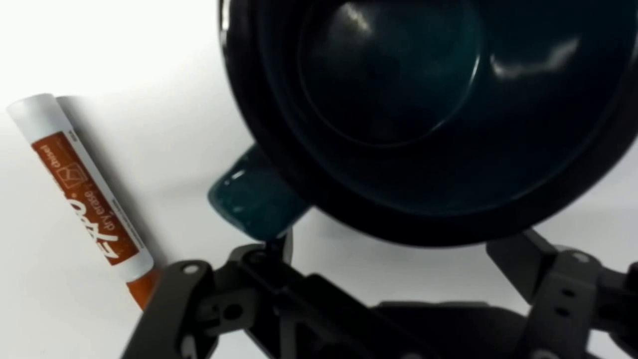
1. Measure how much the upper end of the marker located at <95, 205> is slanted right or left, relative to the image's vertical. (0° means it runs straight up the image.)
34° left
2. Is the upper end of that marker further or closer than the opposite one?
Closer
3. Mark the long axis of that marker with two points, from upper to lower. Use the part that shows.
<23, 98> and <157, 299>
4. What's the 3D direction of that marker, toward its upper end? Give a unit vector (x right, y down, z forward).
[-0.37, -0.87, -0.32]
